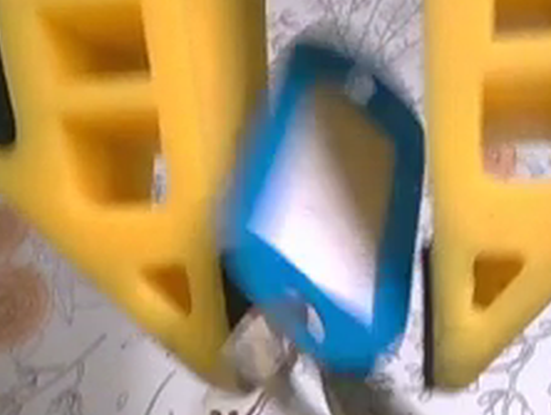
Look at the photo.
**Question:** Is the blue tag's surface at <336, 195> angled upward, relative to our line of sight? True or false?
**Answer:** true

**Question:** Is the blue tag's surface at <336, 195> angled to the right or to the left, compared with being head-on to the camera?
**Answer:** right

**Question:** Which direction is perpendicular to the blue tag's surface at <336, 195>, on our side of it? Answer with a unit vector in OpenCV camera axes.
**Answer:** [0.48, -0.32, -0.82]

